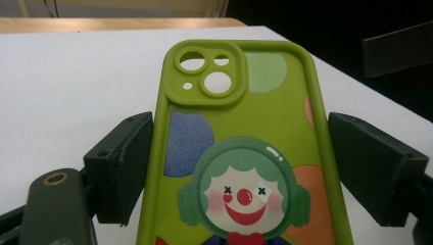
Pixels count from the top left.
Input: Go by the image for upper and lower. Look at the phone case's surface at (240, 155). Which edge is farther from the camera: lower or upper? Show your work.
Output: Normal (right, down, forward): [0.01, -0.42, -0.91]
Result: The upper edge
